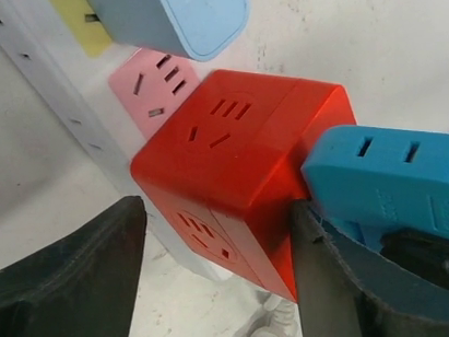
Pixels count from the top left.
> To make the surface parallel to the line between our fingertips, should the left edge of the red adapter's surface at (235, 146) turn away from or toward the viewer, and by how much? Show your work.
Normal (right, down, forward): x=-0.38, y=-0.65, z=-0.66
Line between the fingertips: x=1.00, y=0.01, z=-0.02
Result: Turn it toward the viewer by 22 deg.
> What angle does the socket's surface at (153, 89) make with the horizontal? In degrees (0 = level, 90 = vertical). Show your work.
Normal (right, down, forward): x=0.67, y=0.21, z=-0.71
Up: x=0.72, y=0.20, z=-0.67
Result: 4 deg.
